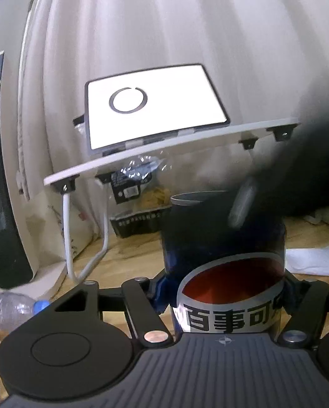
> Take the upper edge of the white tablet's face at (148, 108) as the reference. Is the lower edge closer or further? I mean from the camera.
Closer
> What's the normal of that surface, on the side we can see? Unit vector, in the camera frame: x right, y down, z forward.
(0.01, -0.32, -0.95)
